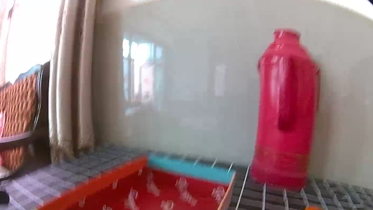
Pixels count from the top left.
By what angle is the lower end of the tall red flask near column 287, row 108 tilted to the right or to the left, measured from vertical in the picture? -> to the left by 4°
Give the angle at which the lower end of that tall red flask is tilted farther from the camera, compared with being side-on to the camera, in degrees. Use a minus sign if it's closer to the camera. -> 2
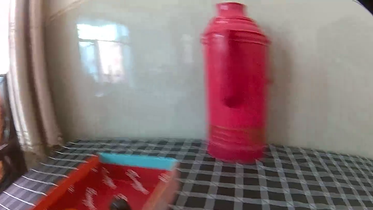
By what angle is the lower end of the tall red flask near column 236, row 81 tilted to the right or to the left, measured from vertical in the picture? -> to the right by 4°
